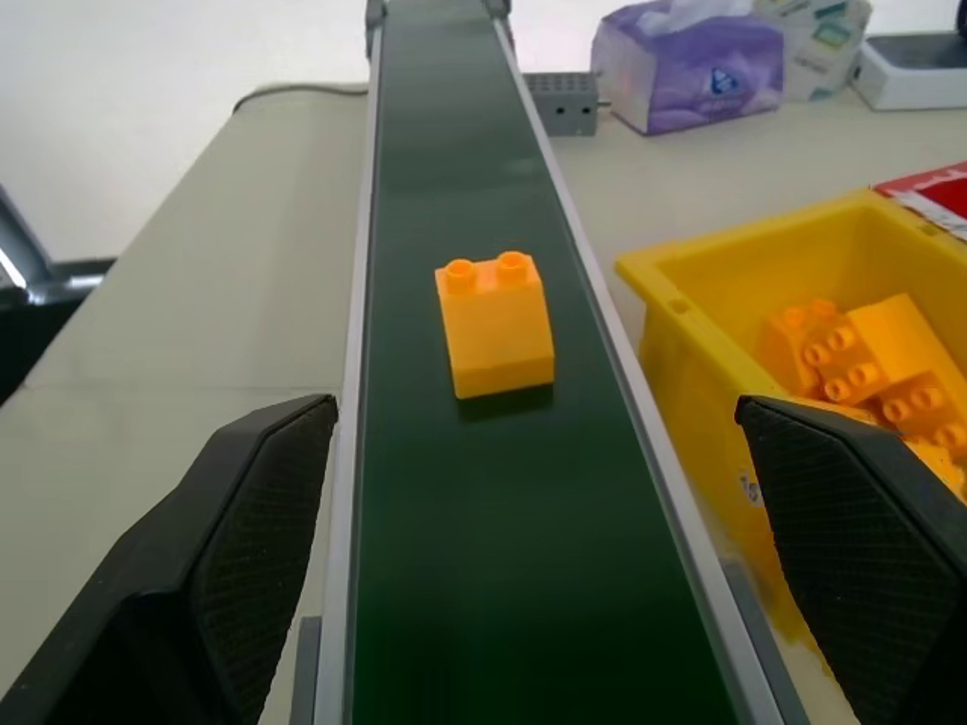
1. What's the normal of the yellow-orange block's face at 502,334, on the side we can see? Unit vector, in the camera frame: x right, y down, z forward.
[0.05, 0.20, -0.98]
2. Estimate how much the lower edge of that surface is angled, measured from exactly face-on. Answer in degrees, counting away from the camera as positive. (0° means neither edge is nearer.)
9
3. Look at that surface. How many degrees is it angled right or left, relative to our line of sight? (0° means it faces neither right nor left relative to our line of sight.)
Right by 5 deg.
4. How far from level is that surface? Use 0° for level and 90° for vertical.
58 deg.
